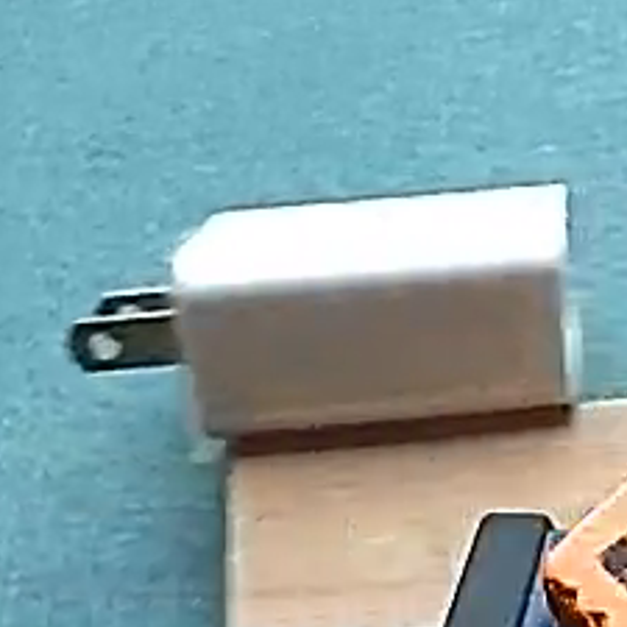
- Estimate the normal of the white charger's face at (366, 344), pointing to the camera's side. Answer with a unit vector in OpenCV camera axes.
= x=-0.14, y=0.29, z=-0.95
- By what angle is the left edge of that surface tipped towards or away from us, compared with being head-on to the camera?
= 7 degrees away
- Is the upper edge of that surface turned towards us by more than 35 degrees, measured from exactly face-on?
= no
